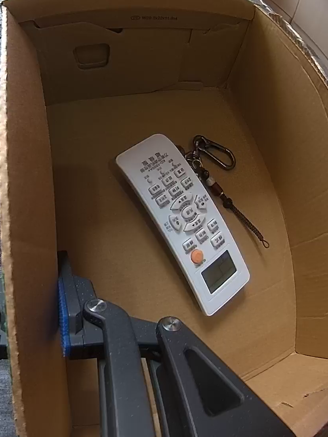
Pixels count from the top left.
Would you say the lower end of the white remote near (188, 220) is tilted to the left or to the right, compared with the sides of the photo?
To the right
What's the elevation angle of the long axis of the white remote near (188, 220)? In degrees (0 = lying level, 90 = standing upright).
7°
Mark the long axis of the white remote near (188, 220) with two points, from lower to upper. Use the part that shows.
(229, 304) and (137, 140)
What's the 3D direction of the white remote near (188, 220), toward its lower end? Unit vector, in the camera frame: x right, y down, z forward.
x=0.53, y=0.85, z=0.04
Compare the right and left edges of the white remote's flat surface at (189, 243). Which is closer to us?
The left edge
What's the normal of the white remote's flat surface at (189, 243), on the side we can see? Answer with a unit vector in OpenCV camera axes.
x=0.34, y=-0.17, z=-0.93
